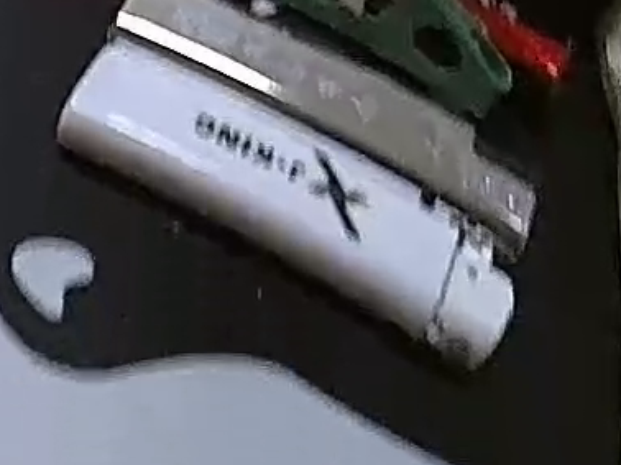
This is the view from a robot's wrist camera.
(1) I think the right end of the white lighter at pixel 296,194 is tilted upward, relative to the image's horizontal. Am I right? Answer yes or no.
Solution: no
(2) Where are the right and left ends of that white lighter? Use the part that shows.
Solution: 507,323 and 75,80
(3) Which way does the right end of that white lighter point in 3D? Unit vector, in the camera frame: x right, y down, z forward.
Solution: (0.89, 0.46, 0.01)
